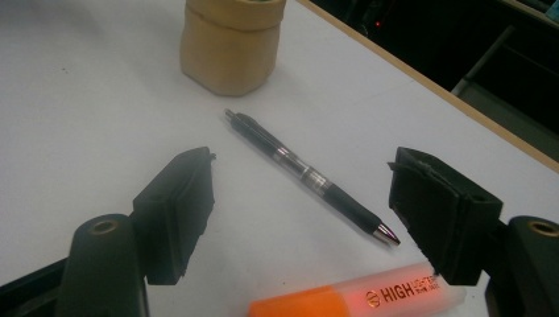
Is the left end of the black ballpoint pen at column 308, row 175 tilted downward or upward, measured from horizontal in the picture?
Up.
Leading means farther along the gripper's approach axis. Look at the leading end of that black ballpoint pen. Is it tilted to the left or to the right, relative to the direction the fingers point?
Left.
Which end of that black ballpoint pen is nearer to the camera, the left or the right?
Right.
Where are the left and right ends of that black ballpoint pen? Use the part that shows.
column 226, row 110 and column 397, row 245
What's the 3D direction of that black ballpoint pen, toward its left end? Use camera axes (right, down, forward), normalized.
[-0.74, -0.59, 0.31]
